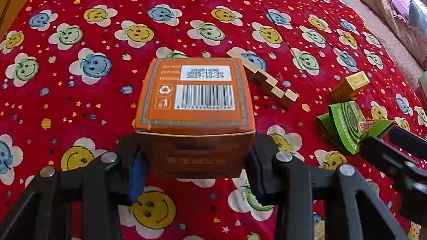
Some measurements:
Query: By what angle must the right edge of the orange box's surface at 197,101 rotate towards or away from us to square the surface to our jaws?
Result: turn it away from us by 2 degrees
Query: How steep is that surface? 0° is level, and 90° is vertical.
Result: 11 degrees
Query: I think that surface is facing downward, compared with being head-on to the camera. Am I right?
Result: no
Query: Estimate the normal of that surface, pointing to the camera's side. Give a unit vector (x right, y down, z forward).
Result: [0.03, -0.51, -0.86]
